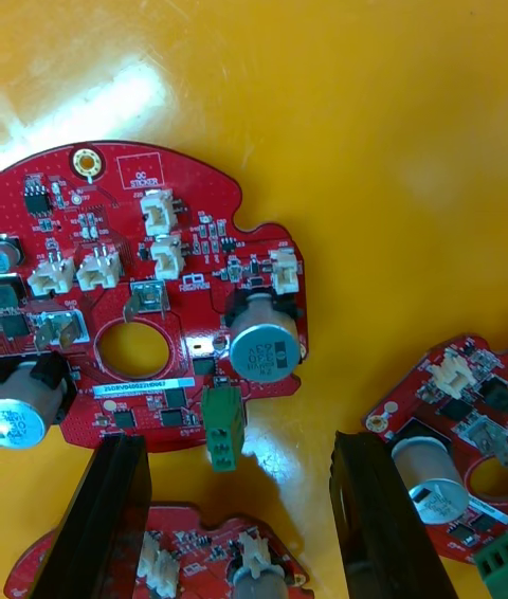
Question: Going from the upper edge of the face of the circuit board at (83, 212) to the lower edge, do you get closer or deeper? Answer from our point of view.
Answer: deeper

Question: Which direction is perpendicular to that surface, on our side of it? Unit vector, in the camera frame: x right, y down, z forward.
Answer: x=0.04, y=0.49, z=-0.87

